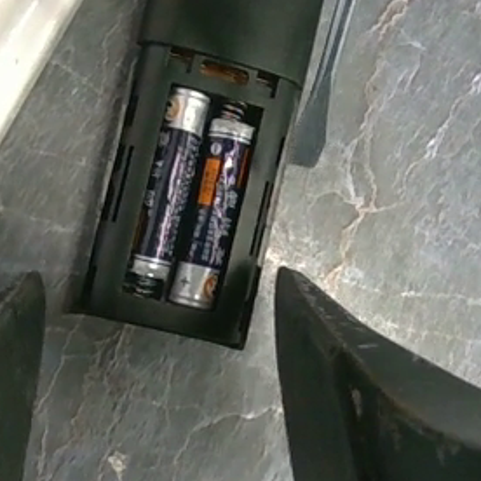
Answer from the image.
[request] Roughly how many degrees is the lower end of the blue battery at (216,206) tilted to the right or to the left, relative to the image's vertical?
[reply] 12° left
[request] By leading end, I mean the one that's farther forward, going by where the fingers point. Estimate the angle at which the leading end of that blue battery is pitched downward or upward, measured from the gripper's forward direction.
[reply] 35° up
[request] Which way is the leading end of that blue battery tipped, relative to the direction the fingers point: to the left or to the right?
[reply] right
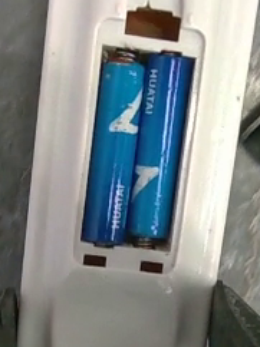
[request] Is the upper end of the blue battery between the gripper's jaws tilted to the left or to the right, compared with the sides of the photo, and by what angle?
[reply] 6° right
